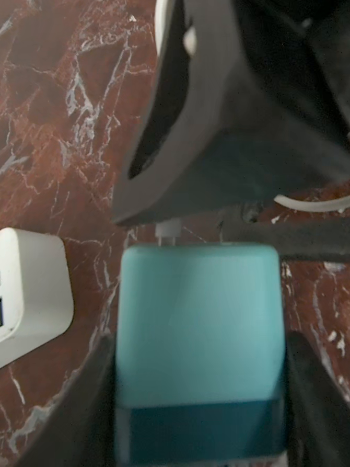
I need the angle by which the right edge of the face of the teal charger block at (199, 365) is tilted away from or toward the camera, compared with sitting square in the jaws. 8 degrees away
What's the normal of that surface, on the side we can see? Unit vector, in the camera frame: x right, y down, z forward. (0.05, 0.06, -1.00)
